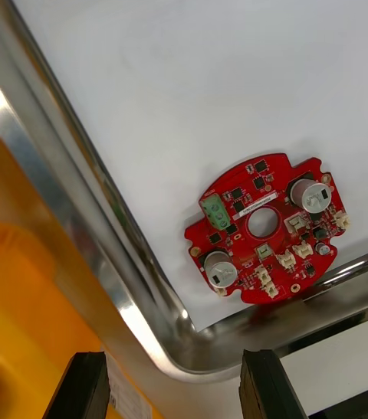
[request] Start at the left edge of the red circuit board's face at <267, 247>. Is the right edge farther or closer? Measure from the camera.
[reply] Farther
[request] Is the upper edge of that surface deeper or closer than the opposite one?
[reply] Closer
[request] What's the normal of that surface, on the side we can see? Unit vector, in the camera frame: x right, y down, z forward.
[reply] (0.10, 0.26, -0.96)
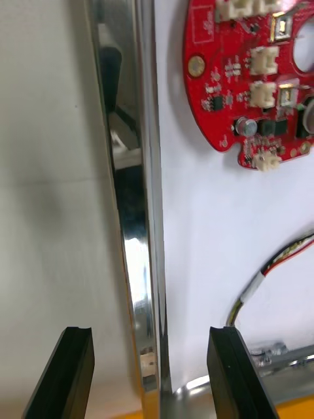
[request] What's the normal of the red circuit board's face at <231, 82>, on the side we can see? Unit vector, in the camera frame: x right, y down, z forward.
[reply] (0.19, 0.41, -0.89)
